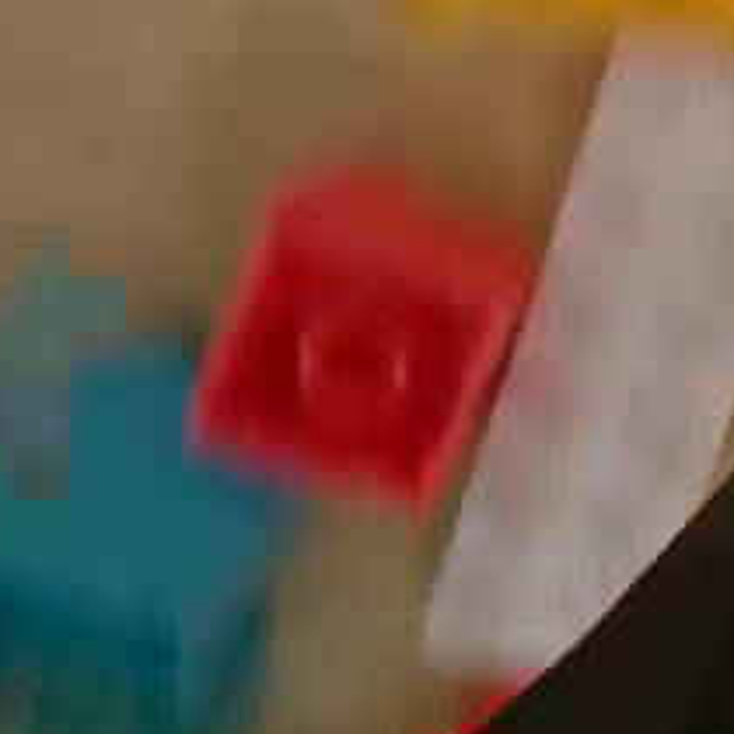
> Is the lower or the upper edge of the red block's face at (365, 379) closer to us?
upper
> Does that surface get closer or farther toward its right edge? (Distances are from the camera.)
closer
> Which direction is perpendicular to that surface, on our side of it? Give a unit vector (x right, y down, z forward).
x=-0.35, y=0.39, z=-0.85
